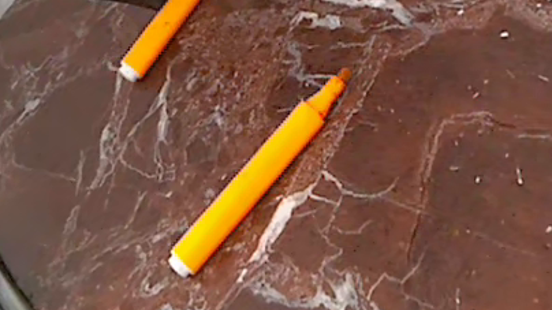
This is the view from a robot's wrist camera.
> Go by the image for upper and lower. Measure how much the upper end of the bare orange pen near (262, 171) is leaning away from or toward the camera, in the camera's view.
0°.
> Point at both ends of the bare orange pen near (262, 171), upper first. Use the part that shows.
(347, 73) and (174, 271)
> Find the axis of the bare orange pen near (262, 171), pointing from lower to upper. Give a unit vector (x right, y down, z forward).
(0.68, -0.73, 0.02)
